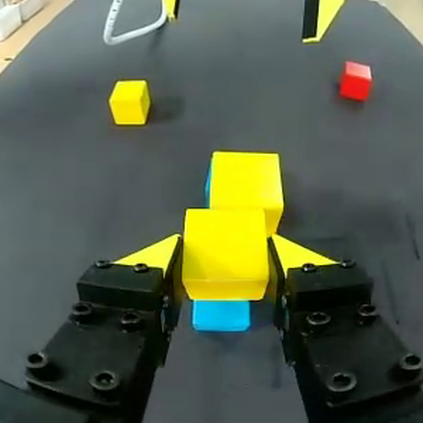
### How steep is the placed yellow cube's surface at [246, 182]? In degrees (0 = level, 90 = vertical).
2 deg

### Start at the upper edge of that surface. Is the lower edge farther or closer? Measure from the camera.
Closer

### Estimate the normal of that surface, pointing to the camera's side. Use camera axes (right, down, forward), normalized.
[-0.04, -0.47, -0.88]

